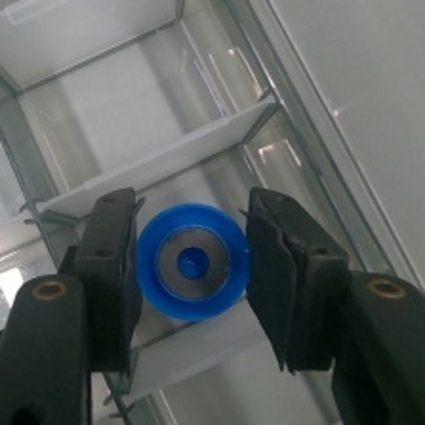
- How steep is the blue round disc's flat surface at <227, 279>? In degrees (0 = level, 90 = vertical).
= 8 degrees.
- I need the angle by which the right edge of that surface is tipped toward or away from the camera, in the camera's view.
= Away by 5 degrees.
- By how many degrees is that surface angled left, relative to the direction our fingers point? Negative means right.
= 6
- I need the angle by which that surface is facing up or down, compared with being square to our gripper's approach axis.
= Up by 16 degrees.
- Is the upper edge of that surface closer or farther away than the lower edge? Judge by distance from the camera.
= Closer.
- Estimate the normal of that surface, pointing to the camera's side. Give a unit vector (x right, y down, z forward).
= [0.05, 0.08, -1.00]
